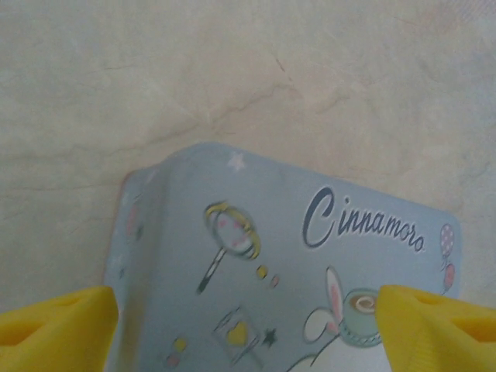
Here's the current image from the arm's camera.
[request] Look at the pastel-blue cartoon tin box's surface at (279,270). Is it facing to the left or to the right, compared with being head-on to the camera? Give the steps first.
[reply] Normal (right, down, forward): x=0.55, y=-0.01, z=-0.83
Result: right
